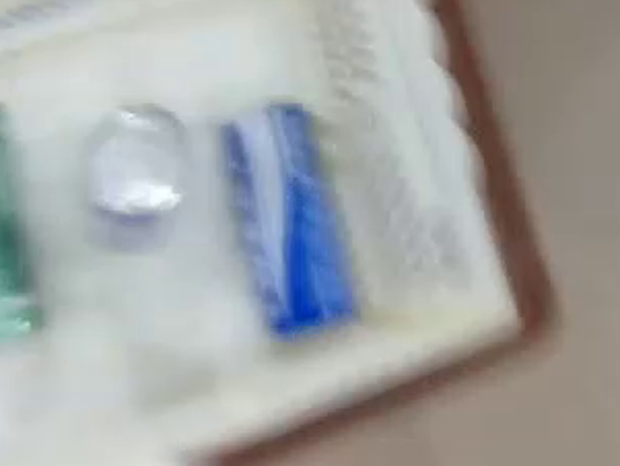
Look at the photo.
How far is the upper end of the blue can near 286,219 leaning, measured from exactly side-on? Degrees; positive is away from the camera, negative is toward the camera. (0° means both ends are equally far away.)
3
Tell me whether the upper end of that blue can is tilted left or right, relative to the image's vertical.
Left.
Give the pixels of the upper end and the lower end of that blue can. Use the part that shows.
258,107 and 318,330
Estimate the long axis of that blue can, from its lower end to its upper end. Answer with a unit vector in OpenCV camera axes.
(-0.27, -0.96, 0.02)
